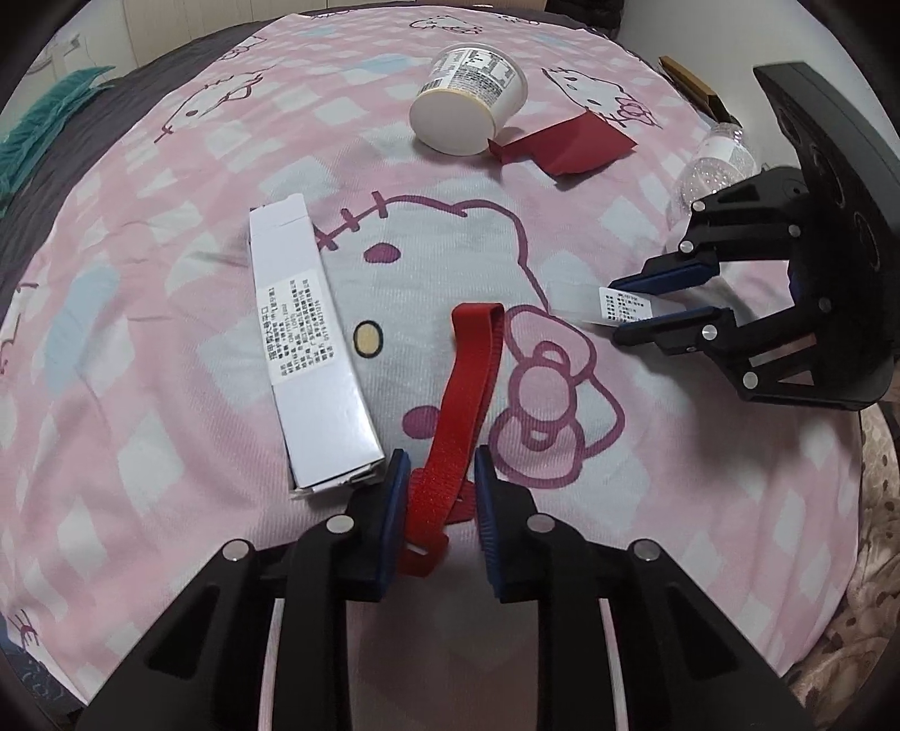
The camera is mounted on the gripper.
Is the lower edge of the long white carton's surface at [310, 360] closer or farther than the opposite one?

closer

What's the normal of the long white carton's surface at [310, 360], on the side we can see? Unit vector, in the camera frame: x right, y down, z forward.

[0.06, -0.39, -0.92]

